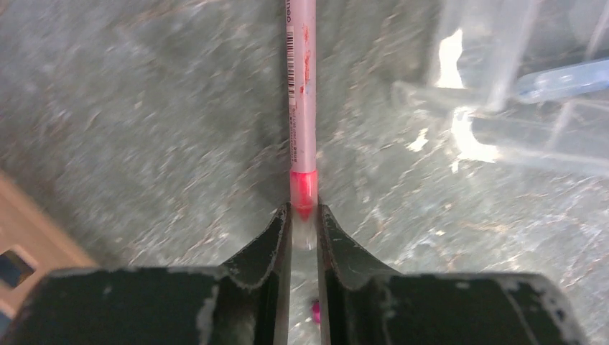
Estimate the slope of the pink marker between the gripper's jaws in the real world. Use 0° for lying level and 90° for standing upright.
0 degrees
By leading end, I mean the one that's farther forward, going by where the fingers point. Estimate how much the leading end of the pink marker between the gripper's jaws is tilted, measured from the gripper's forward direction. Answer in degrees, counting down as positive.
-61
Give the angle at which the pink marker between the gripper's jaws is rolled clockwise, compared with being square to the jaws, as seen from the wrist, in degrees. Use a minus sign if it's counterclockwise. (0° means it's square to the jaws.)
-1
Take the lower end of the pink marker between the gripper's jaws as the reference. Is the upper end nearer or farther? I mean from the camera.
nearer
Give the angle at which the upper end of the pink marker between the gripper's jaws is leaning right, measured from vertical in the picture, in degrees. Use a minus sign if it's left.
-1
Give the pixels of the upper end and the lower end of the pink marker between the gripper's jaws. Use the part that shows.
x=300, y=0 and x=305, y=248
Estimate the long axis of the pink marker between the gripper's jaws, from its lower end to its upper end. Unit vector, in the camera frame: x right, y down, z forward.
[-0.02, -0.93, -0.36]
